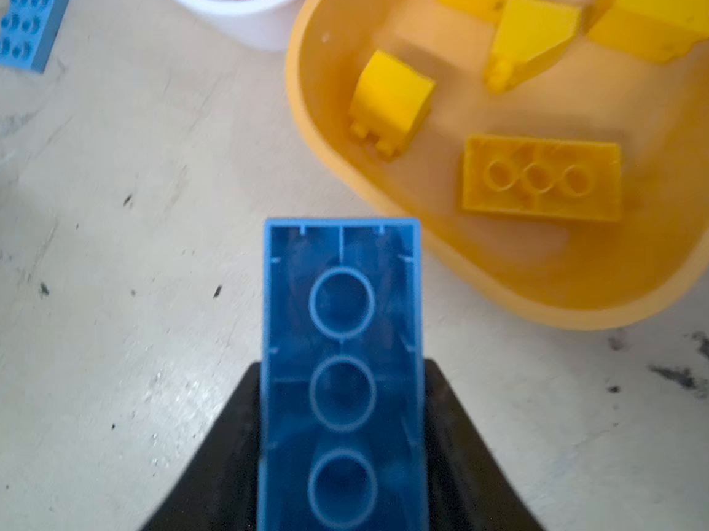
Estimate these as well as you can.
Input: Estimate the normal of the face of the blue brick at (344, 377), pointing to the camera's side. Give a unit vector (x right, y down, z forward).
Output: (0.06, 0.05, -1.00)
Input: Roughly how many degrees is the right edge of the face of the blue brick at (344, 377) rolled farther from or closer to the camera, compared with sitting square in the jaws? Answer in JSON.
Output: {"direction": "farther", "degrees": 1}
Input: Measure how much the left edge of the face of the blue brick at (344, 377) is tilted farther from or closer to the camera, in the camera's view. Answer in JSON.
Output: {"direction": "closer", "degrees": 2}
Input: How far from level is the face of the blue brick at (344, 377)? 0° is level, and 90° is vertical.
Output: 11°
